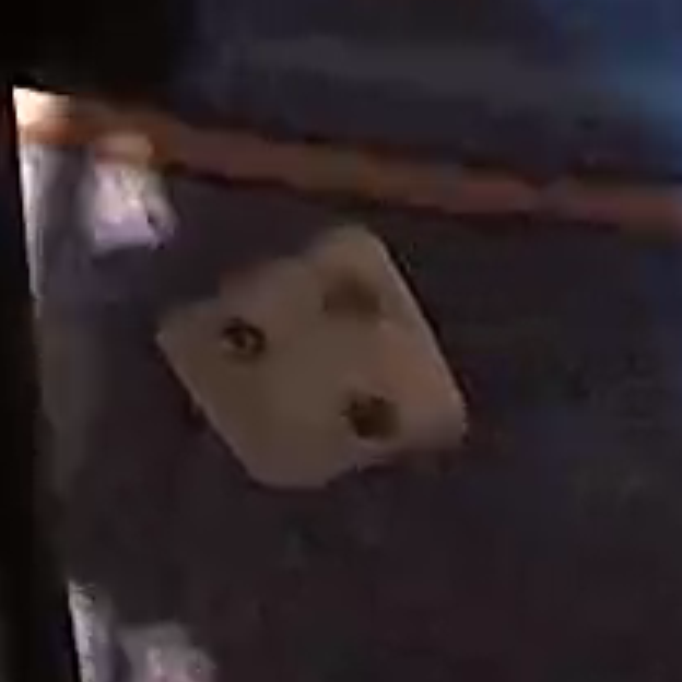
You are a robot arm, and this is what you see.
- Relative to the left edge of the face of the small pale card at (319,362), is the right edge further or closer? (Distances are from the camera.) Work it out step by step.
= Normal (right, down, forward): [-0.18, 0.17, -0.97]
Result: Closer
